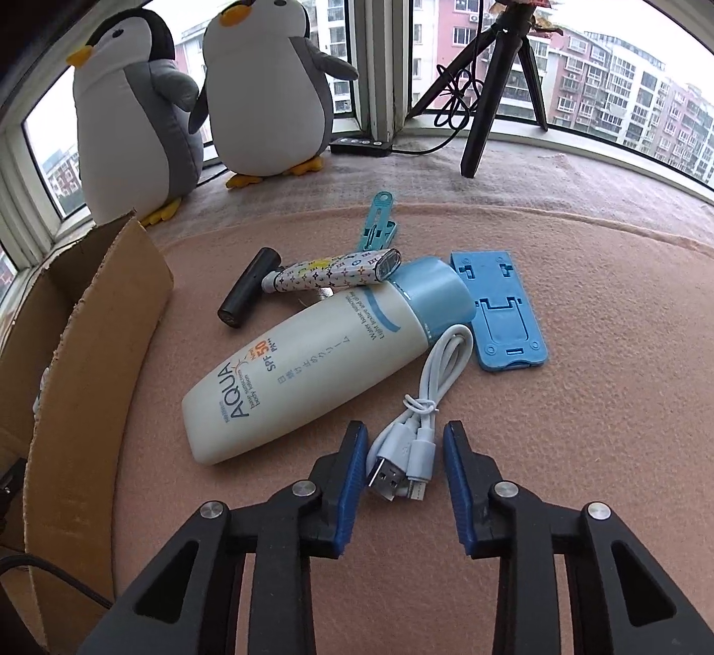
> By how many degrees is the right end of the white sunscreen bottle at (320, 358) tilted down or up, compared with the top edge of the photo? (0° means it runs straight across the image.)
up by 32°
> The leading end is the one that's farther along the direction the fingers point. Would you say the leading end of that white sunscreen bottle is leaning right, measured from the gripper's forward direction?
yes
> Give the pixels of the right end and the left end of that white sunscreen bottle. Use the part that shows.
(459, 276) and (186, 444)
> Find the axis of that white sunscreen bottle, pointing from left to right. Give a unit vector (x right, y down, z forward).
[0.85, -0.50, 0.15]
